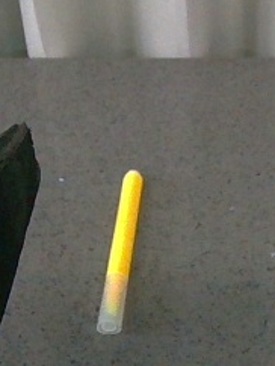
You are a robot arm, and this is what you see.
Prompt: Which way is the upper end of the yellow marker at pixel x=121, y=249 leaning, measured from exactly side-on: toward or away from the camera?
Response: away from the camera

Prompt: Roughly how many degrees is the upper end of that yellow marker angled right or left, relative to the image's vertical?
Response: right by 9 deg

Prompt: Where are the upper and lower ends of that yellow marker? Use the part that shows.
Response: x=134, y=171 and x=107, y=334

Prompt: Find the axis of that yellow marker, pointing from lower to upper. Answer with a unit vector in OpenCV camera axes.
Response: (0.11, -0.74, 0.66)

